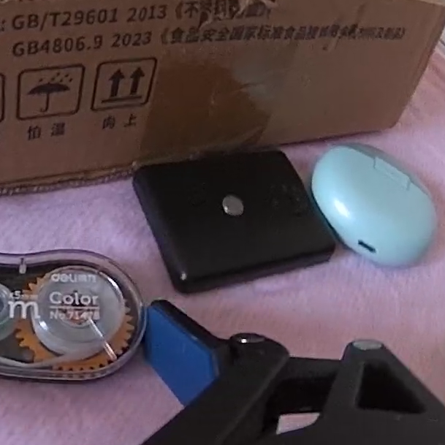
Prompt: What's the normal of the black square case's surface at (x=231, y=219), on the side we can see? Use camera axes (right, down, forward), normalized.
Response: [0.33, -0.59, -0.74]

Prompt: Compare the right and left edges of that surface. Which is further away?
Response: right

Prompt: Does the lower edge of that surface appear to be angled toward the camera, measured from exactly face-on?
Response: yes

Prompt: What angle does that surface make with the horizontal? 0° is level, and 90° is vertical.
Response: 2 deg

